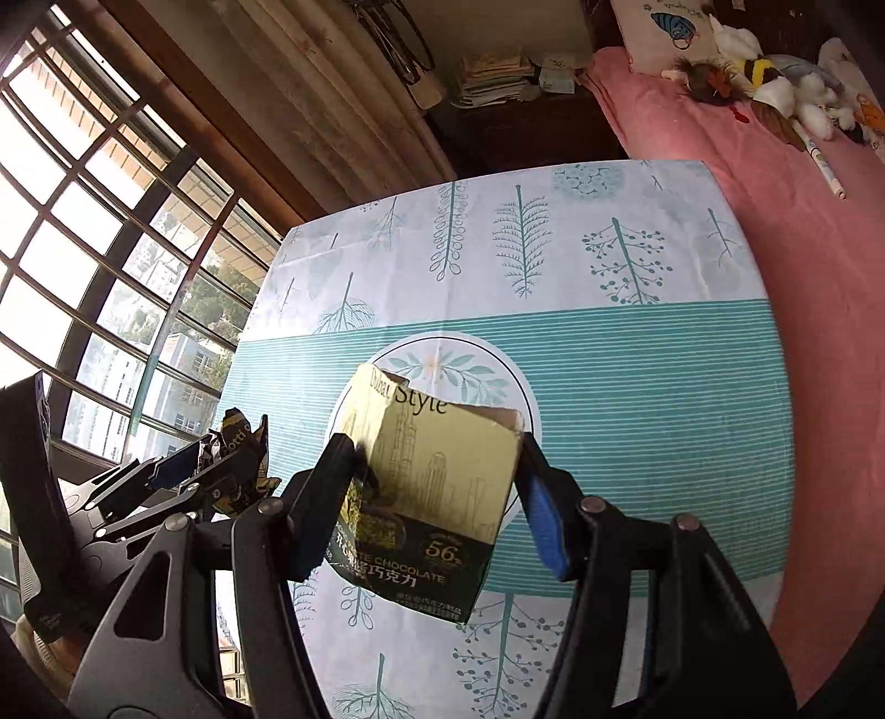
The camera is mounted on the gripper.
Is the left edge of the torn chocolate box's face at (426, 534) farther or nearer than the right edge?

Farther.

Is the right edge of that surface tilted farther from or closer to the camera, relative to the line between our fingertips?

Closer.

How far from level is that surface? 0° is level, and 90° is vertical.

30 deg.

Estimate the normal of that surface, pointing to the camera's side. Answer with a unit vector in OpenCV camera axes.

x=-0.12, y=0.03, z=-0.99

